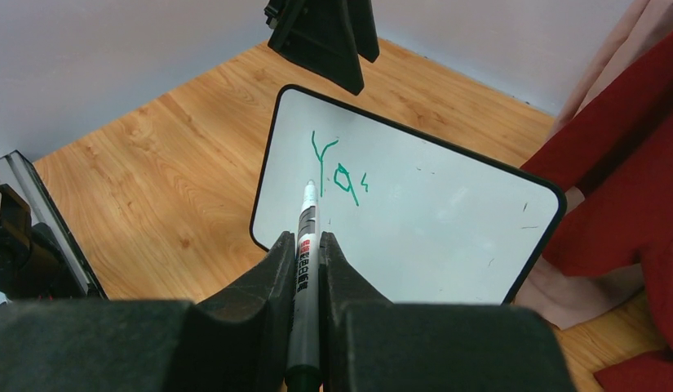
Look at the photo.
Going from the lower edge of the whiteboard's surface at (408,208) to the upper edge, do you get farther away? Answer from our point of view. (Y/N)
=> N
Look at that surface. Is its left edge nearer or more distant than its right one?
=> more distant
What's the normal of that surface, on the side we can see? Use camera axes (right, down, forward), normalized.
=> [-0.49, 0.20, -0.85]
